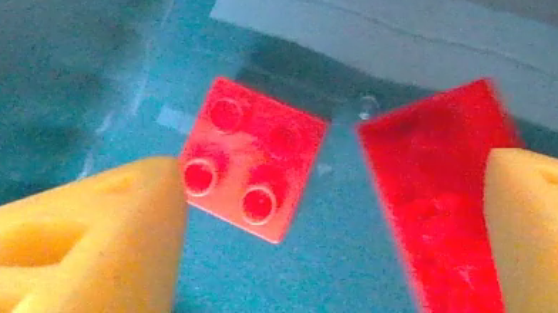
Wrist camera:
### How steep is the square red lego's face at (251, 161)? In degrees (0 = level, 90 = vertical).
1 degree

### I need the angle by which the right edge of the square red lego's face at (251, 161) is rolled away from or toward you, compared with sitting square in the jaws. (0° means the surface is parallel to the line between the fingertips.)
Toward me by 3 degrees

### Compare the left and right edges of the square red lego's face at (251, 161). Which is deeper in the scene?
The left edge

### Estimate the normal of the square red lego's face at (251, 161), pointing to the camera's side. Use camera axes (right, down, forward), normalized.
[-0.14, 0.05, -0.99]

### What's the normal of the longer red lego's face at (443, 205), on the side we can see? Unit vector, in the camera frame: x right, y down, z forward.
[-0.24, 0.02, -0.97]

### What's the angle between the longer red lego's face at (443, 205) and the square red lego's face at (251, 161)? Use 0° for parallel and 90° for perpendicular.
6 degrees

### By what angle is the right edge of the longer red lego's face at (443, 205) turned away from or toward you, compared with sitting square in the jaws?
Toward me by 9 degrees

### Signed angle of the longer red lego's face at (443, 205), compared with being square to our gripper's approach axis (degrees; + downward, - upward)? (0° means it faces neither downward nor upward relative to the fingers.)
-43

